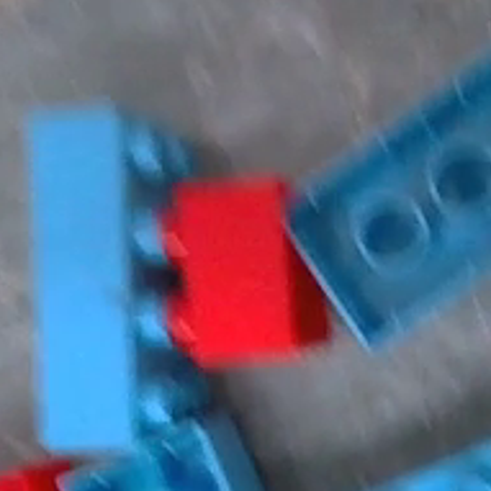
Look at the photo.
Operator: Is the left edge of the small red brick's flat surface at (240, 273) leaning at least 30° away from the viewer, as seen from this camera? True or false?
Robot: False.
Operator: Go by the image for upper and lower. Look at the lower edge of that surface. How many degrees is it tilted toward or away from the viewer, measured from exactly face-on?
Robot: 1° toward the viewer.
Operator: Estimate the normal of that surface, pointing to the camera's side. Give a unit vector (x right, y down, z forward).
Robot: [-0.27, -0.04, -0.96]
